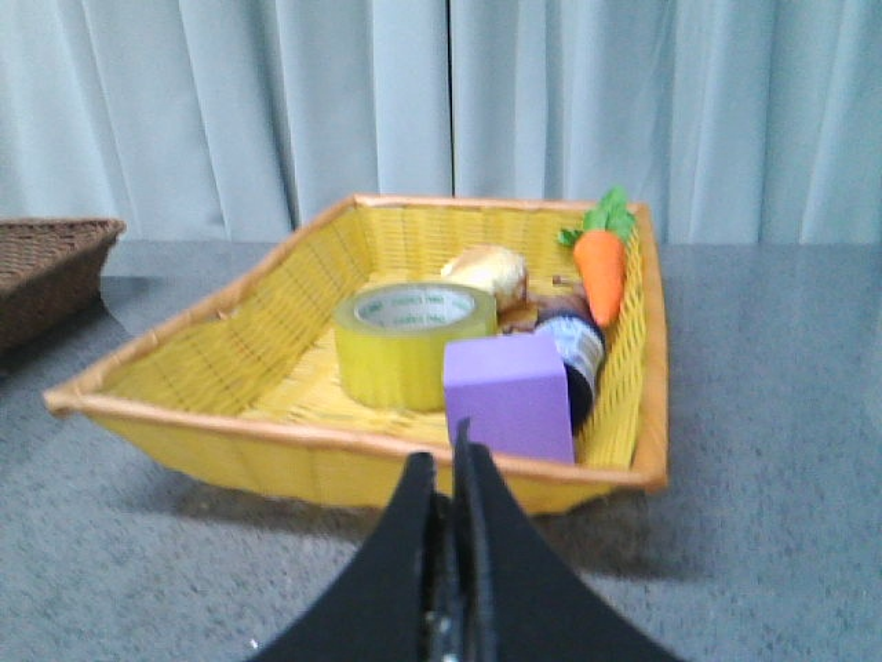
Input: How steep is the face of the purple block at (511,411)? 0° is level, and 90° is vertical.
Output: 75°
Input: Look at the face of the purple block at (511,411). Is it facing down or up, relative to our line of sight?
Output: Down
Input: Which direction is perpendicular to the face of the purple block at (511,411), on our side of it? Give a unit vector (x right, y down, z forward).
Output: [-0.06, 0.17, -0.98]
